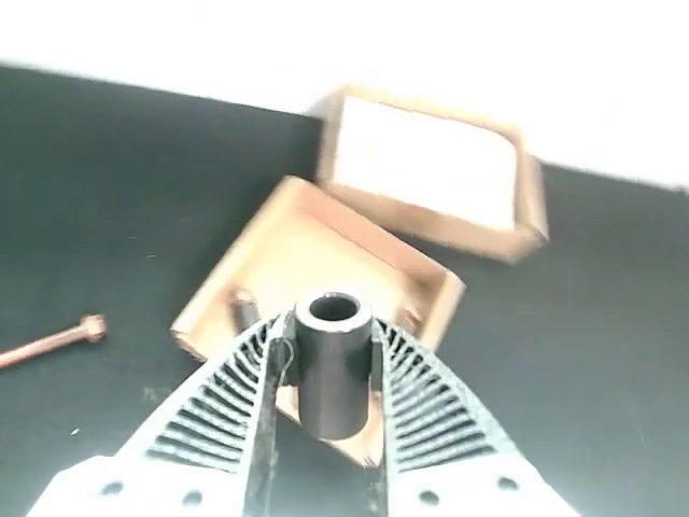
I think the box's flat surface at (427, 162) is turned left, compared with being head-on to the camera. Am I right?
nope

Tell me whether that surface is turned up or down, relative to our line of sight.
up

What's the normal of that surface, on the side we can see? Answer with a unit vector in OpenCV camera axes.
[0.23, -0.41, -0.88]

